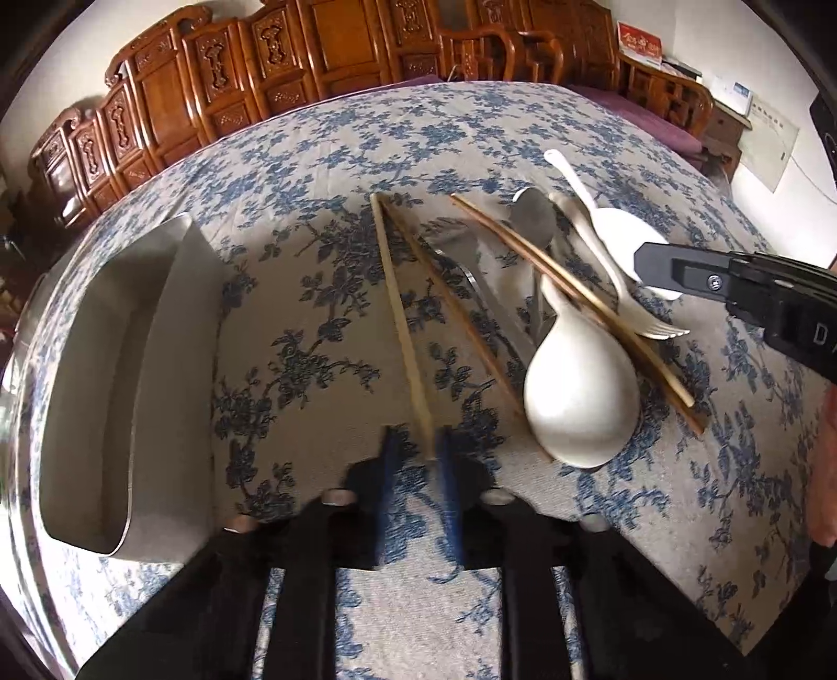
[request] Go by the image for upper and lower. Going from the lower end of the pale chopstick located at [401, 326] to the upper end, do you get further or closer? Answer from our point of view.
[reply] further
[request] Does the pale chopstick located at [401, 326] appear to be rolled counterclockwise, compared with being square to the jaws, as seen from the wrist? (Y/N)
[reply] Y
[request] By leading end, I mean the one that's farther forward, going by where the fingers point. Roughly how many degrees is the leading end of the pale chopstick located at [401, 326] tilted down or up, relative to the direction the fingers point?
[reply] 44° up
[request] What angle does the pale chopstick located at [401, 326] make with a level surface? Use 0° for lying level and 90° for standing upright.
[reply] 1°
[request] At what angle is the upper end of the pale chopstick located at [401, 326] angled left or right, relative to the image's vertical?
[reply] 13° left
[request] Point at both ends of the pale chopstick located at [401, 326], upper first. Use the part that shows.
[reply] [371, 193] and [432, 459]
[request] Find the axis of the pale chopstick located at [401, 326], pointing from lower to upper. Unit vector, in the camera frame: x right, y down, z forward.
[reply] [-0.21, -0.82, 0.53]
